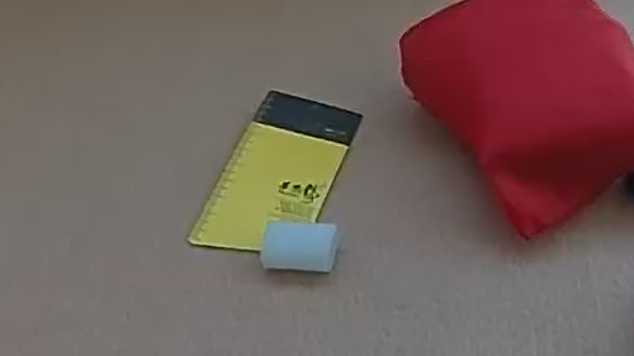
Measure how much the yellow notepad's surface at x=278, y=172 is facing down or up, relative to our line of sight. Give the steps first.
Normal (right, down, forward): (-0.05, -0.69, -0.72)
Result: Up by 44°.
